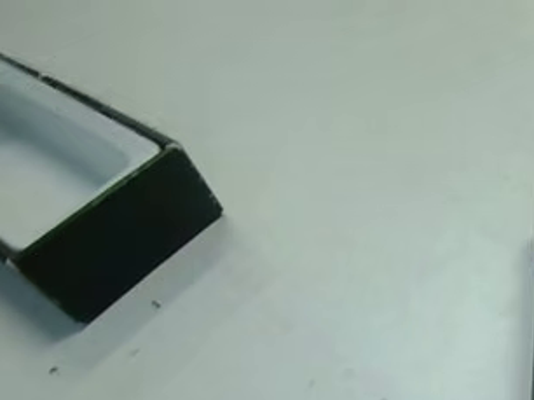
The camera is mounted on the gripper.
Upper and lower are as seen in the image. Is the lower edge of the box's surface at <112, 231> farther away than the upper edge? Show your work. Normal (right, down, forward): (0.56, 0.29, -0.77)
Result: Yes
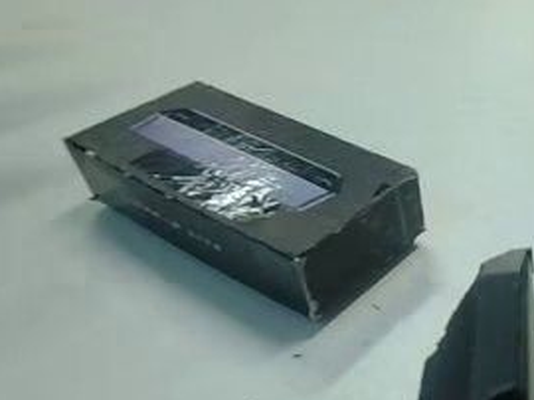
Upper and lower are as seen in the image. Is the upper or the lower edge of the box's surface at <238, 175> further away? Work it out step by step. Normal (right, down, forward): (-0.27, -0.77, -0.58)
Result: The upper edge
